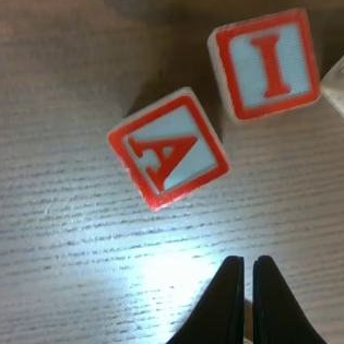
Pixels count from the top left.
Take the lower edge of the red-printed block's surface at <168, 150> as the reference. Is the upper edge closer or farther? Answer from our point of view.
closer
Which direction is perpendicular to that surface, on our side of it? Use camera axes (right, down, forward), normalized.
(-0.03, 0.27, -0.96)
